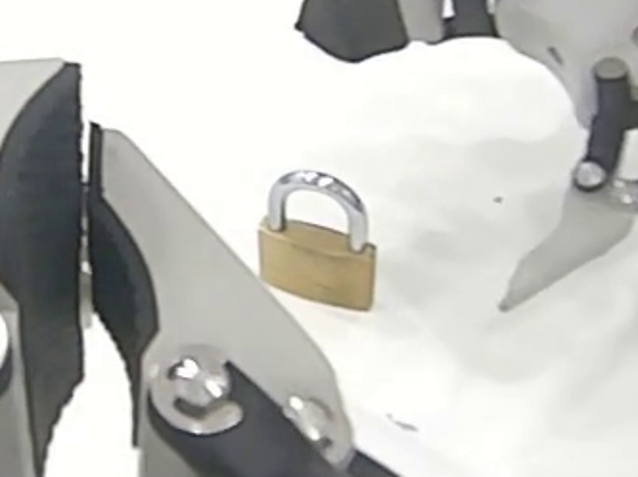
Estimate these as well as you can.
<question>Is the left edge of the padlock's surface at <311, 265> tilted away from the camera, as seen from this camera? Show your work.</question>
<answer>Normal (right, down, forward): x=-0.27, y=0.66, z=-0.70
Result: Yes.</answer>
